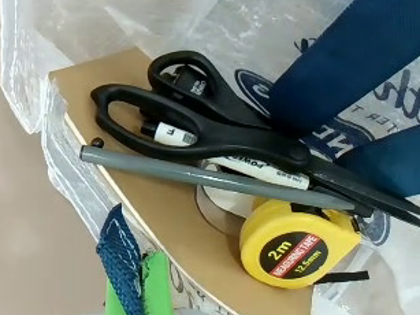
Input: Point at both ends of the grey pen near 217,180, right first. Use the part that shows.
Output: 355,207 and 79,153
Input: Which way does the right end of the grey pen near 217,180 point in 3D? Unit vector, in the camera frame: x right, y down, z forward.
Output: [0.96, 0.20, 0.20]
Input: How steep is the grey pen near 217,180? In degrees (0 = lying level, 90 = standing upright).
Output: 1°
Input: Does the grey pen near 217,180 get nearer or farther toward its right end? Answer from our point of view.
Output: Farther
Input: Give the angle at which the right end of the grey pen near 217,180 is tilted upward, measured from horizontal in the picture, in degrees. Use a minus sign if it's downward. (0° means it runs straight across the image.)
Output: -11
